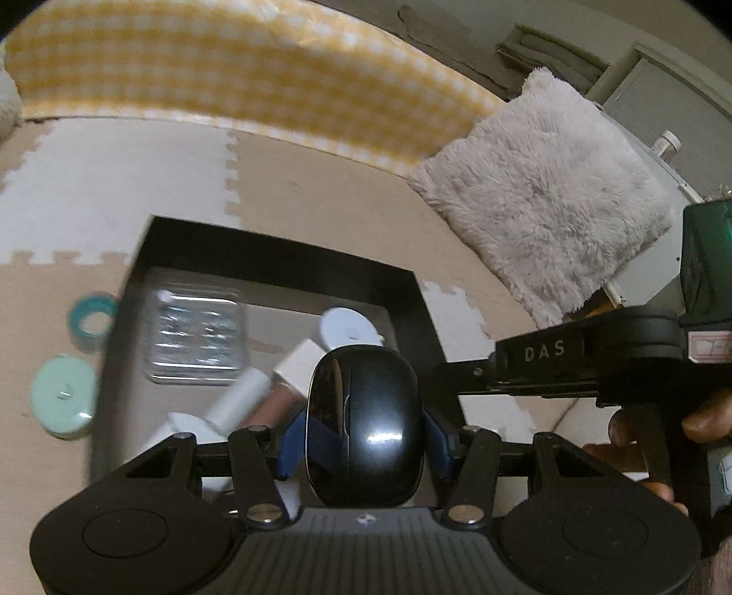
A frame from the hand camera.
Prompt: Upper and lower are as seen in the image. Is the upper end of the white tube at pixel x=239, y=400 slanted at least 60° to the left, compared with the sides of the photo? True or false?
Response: False

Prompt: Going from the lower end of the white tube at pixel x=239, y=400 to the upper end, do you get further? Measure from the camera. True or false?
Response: True

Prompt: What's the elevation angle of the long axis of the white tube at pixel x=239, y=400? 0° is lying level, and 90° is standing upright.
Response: 1°

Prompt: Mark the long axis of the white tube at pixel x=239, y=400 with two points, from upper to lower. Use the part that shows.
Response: x=263, y=371 and x=215, y=429

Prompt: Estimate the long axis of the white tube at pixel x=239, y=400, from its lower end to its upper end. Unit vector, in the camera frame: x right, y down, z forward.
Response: [0.38, -0.51, 0.77]

